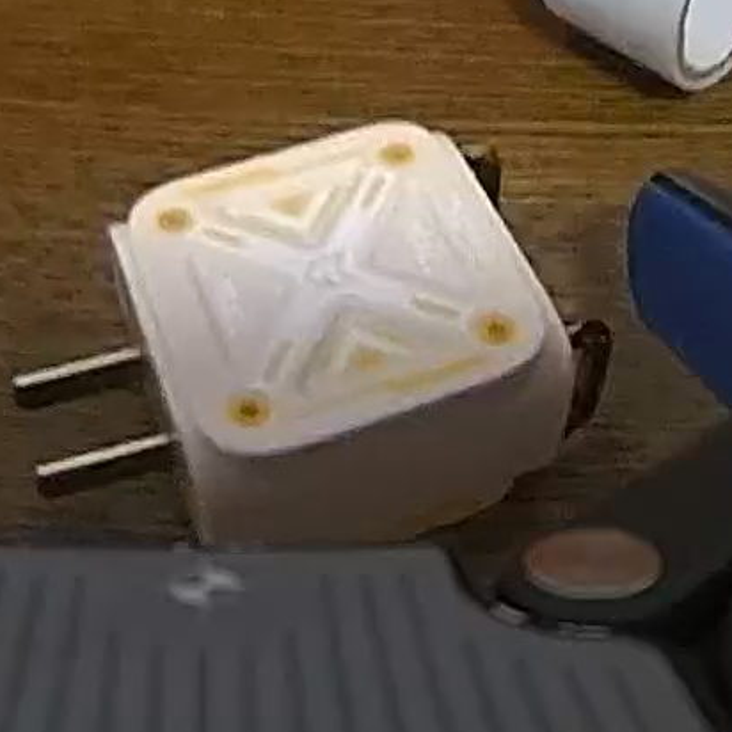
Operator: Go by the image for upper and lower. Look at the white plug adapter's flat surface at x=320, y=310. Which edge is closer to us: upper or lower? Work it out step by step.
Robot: Normal (right, down, forward): x=0.02, y=-0.55, z=-0.84
Result: the lower edge
